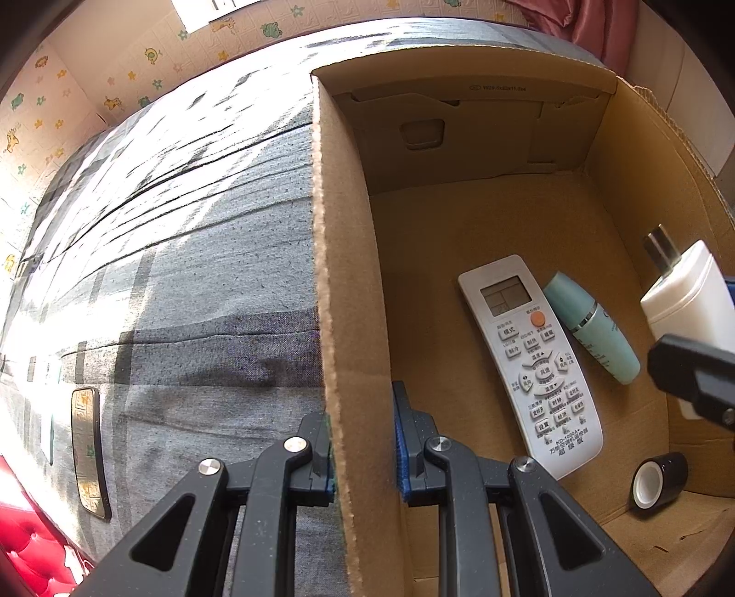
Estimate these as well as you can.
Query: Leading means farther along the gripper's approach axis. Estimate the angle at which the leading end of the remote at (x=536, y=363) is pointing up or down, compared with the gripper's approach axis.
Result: up by 46 degrees
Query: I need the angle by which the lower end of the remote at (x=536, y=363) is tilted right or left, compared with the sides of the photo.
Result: right by 23 degrees
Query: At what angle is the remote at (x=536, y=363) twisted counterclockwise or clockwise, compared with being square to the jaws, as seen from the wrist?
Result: counterclockwise by 21 degrees
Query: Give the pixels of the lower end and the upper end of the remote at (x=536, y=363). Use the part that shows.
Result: (x=574, y=471) and (x=482, y=261)
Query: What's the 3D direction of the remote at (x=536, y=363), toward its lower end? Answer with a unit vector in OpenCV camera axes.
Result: x=0.28, y=0.82, z=-0.50
